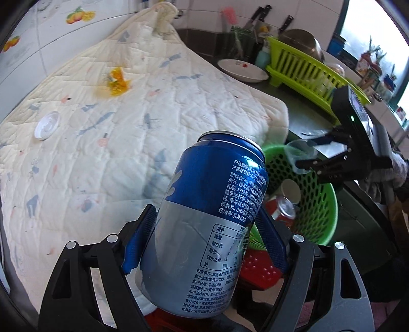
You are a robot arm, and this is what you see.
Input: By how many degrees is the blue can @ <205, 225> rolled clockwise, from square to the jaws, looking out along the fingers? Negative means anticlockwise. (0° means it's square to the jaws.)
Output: 20
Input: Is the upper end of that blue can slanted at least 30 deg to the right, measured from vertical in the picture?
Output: No.
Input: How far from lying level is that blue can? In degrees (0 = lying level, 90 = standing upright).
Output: 14 deg.
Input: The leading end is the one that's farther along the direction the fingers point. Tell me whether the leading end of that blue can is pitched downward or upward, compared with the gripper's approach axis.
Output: Upward.
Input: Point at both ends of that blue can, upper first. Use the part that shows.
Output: <231, 132> and <175, 315>
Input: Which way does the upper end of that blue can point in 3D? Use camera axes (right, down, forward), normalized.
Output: (0.28, -0.90, 0.32)
